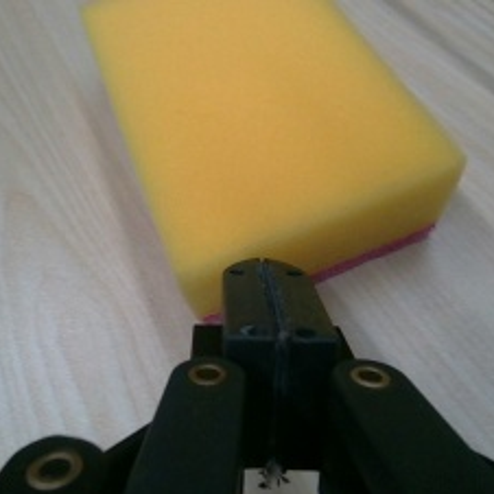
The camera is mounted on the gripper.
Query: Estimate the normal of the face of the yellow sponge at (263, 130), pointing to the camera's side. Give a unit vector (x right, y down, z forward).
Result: [-0.10, -0.44, -0.89]
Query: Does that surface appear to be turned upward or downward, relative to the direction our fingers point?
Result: Up.
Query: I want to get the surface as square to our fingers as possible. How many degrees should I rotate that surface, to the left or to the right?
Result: Turn it 13° right.
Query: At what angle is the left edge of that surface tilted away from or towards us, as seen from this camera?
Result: 6° away.
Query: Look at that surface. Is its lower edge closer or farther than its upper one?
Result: Closer.
